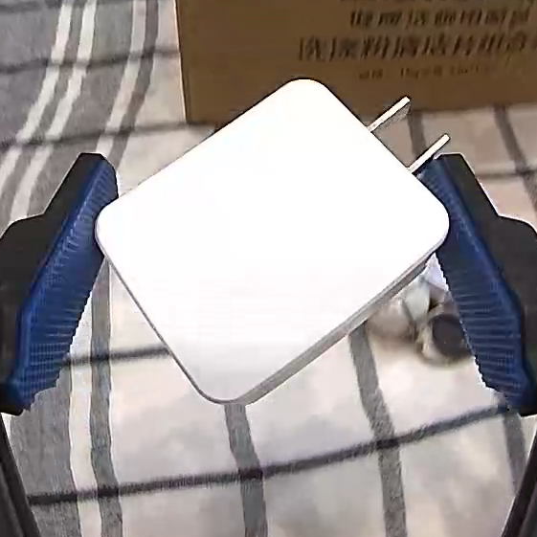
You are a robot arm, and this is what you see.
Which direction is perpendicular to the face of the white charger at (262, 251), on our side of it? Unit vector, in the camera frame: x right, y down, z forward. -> [-0.06, -0.23, -0.97]
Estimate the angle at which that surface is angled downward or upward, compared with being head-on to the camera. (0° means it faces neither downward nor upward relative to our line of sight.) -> 15 degrees upward
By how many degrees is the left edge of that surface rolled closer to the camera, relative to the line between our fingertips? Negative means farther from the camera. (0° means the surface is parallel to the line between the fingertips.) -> -4
